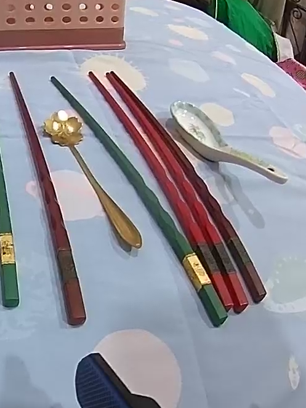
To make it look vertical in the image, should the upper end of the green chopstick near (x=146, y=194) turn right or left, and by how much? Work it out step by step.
Ends: upper (x=51, y=77); lower (x=222, y=323)
Result: Turn it right by 35°.
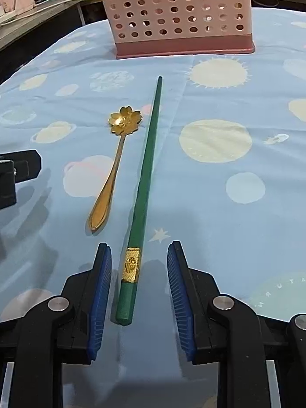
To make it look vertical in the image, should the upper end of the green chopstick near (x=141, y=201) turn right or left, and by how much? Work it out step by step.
Ends: upper (x=160, y=76); lower (x=122, y=325)
Result: Turn it left by 9°.
